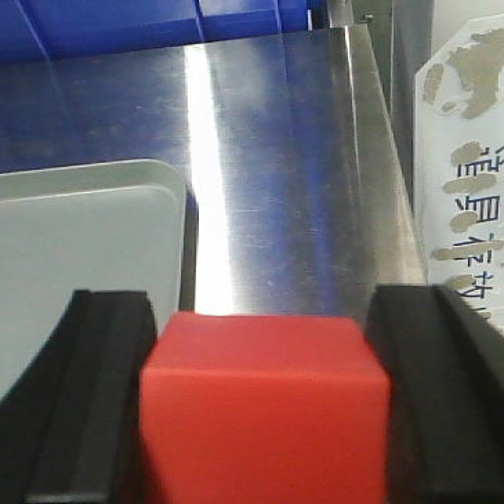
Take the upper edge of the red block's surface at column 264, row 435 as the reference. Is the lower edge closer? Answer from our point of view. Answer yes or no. no
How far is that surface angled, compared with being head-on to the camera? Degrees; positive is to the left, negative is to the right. -2
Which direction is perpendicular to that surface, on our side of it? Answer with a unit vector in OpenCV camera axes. (0.02, 0.25, -0.97)
